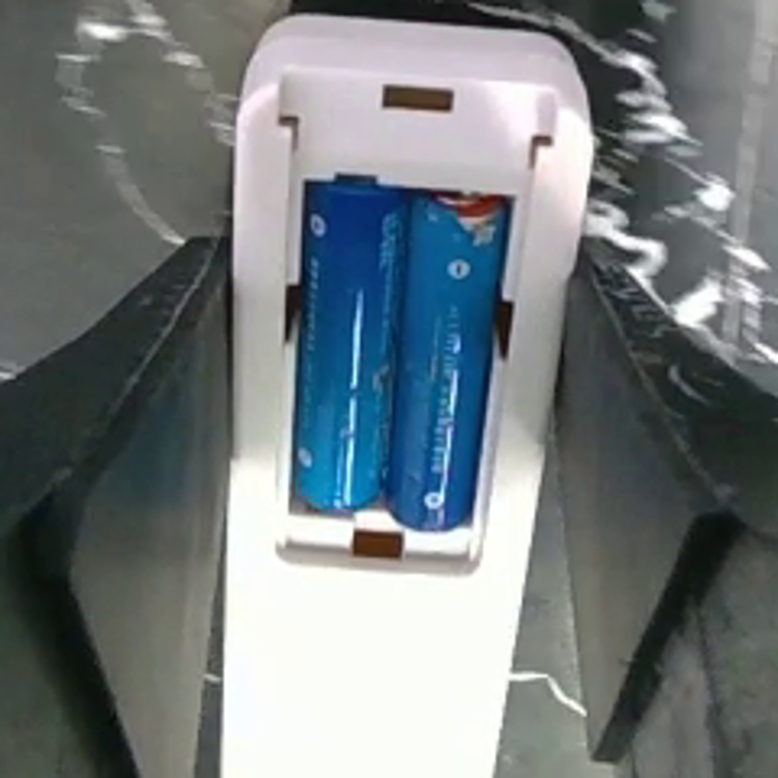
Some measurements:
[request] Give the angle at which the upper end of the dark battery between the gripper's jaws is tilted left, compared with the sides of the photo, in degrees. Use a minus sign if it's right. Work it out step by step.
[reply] Ends: upper <363, 182>; lower <331, 511>
Result: -6
